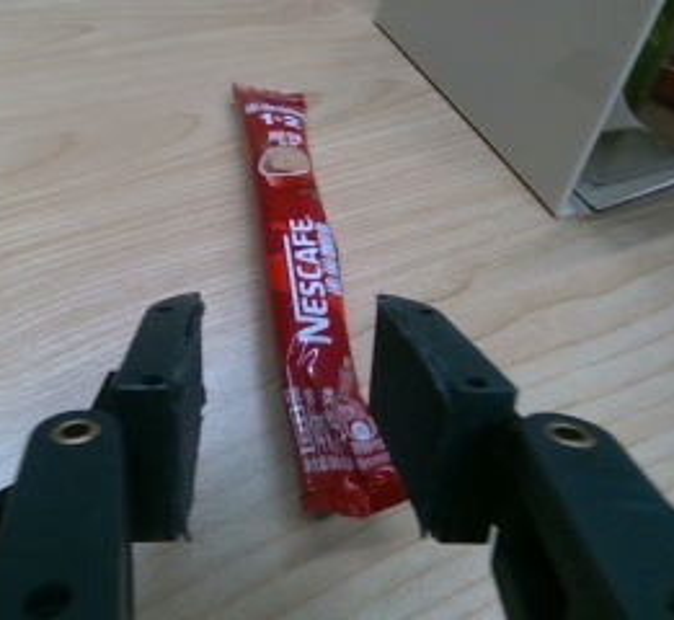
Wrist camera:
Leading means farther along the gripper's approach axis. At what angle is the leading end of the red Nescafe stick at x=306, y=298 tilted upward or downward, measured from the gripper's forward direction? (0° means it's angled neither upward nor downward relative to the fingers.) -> 39 degrees upward
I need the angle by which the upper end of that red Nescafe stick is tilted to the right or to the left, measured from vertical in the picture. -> 11 degrees to the left
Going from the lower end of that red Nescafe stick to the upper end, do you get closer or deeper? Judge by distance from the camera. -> deeper
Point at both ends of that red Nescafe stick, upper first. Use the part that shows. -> x=265, y=79 and x=347, y=518
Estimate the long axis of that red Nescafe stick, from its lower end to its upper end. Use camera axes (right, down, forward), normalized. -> [-0.18, -0.83, 0.53]
